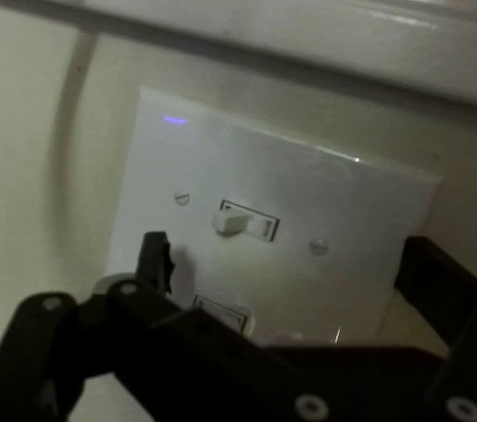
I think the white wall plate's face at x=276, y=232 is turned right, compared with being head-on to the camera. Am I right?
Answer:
No.
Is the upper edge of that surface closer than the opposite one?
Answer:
Yes.
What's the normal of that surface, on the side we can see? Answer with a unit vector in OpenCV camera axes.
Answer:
x=-0.27, y=0.20, z=-0.94
